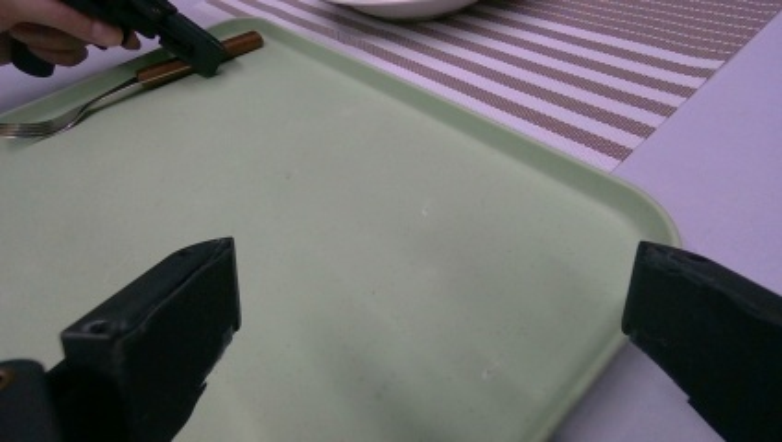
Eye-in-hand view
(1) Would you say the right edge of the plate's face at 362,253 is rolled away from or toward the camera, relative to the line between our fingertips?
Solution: Toward
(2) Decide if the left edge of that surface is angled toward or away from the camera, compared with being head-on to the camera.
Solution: Away
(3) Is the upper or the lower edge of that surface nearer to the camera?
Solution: Lower
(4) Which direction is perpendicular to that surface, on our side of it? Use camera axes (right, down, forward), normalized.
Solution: (-0.14, -0.65, -0.75)
